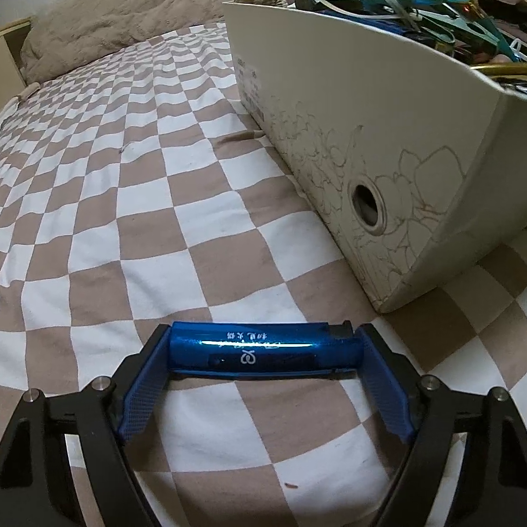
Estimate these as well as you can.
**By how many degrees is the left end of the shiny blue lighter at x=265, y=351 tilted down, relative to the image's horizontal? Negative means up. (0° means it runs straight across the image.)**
0

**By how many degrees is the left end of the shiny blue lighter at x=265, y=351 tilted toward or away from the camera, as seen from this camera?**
0 deg

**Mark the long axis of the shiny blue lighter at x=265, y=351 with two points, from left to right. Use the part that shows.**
x=168, y=348 and x=363, y=346

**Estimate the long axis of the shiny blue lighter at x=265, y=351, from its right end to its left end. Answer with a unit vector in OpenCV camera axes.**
x=-1.00, y=0.01, z=0.00

